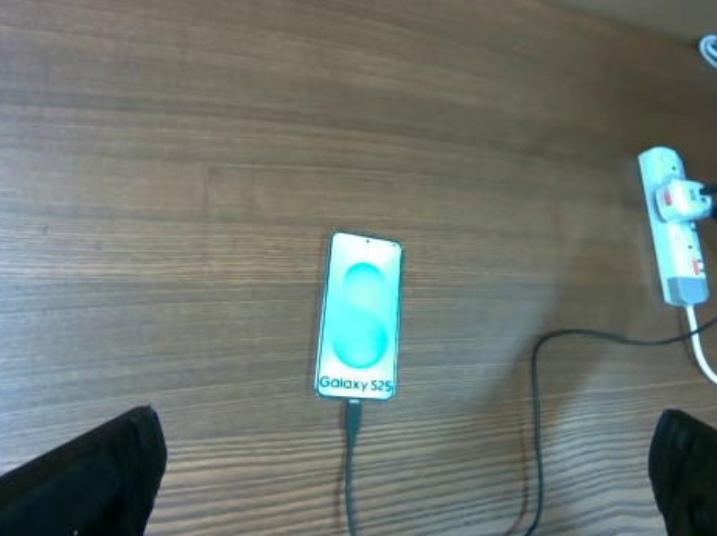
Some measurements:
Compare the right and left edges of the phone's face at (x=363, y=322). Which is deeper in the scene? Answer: Right.
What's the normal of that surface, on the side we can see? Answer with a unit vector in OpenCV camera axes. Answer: [0.29, -0.22, -0.93]
